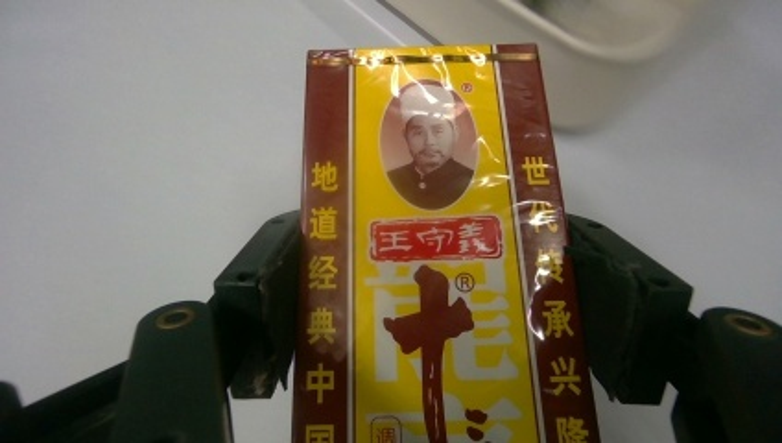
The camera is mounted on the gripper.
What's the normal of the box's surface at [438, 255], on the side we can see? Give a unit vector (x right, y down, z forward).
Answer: [-0.06, -0.24, -0.97]
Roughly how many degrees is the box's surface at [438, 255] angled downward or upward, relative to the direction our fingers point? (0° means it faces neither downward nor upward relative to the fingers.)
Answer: 32° upward
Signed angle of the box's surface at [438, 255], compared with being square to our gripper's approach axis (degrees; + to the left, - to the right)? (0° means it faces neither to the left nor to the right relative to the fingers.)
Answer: 5
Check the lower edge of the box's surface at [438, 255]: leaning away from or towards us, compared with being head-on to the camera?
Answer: towards us
